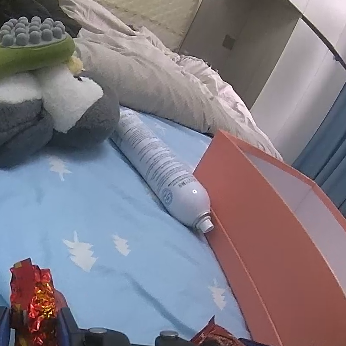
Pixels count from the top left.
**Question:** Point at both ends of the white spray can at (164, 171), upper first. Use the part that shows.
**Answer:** (115, 114) and (208, 232)

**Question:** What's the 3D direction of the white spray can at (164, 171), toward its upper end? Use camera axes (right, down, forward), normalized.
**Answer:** x=-0.55, y=-0.68, z=0.48

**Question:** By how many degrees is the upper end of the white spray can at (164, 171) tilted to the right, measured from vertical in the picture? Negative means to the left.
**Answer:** -38

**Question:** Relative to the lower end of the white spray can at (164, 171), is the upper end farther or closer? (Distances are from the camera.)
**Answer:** farther

